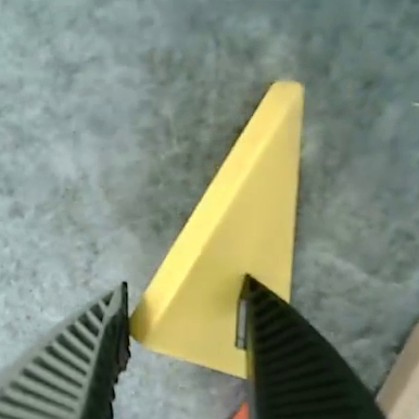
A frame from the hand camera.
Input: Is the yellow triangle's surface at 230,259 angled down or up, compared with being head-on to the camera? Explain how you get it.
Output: Normal (right, down, forward): (0.53, 0.35, -0.77)
Result: Down
